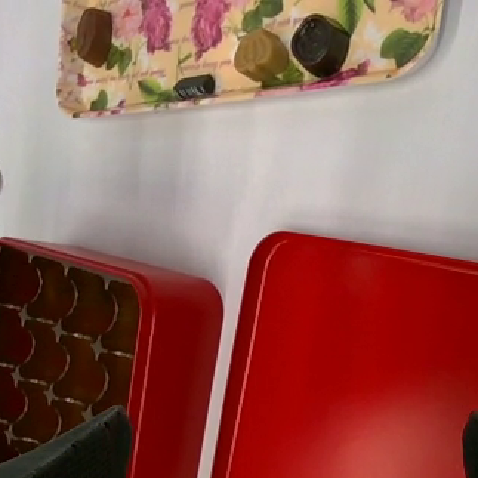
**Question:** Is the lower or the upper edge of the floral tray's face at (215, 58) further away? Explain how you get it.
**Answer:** Normal (right, down, forward): (-0.67, -0.09, -0.74)
Result: the upper edge

